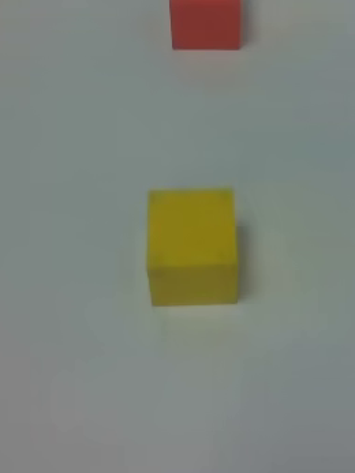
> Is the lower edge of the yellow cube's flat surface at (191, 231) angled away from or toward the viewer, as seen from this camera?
toward
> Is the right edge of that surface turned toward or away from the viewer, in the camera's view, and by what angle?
2° toward
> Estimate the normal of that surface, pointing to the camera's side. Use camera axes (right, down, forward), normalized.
x=-0.04, y=-0.53, z=-0.85
